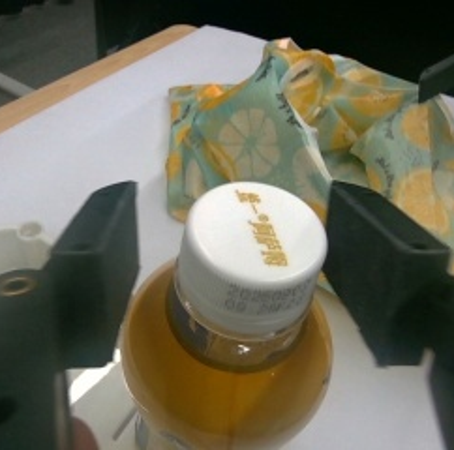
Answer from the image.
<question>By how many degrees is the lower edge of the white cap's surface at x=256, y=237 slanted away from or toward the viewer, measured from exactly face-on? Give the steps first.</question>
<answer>Normal (right, down, forward): x=0.17, y=-0.71, z=-0.69
Result: 45 degrees toward</answer>
